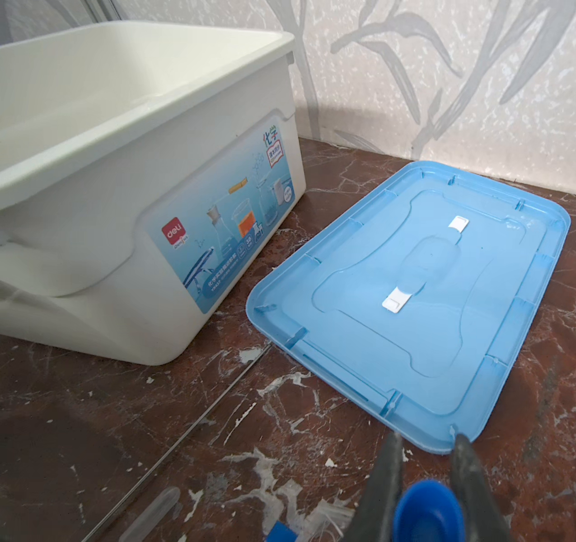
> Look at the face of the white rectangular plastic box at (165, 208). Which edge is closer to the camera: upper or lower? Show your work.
Normal (right, down, forward): (0.88, 0.22, -0.42)
Result: The upper edge.
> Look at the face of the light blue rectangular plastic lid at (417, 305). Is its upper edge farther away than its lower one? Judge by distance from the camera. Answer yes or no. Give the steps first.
Normal (right, down, forward): (-0.27, -0.69, -0.67)
Result: Yes.
